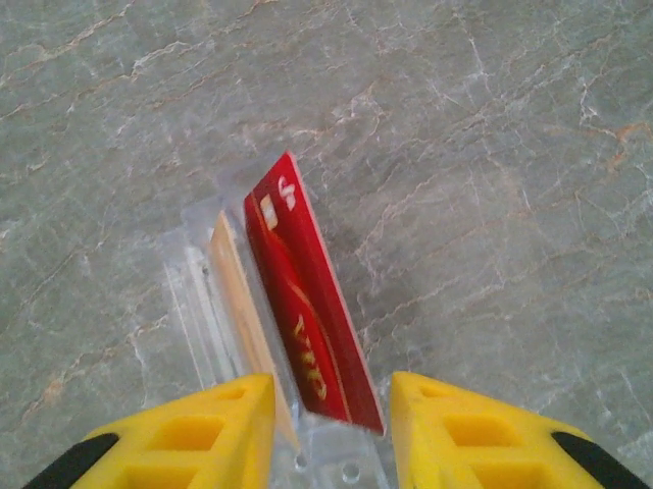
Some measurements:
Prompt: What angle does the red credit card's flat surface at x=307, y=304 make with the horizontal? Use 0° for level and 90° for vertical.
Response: 52°.

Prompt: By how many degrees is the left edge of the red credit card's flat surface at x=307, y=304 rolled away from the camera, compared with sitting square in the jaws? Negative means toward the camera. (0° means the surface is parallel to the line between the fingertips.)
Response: 55

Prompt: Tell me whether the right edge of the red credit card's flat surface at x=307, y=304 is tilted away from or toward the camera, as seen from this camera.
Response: Toward.

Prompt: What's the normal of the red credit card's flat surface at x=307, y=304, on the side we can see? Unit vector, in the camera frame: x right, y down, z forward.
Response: x=-0.83, y=0.22, z=-0.51

